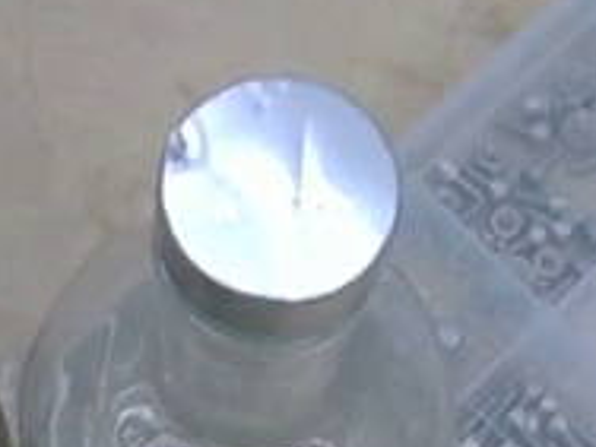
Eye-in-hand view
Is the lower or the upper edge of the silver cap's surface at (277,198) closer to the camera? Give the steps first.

Normal (right, down, forward): x=0.09, y=-0.37, z=-0.93
Result: lower

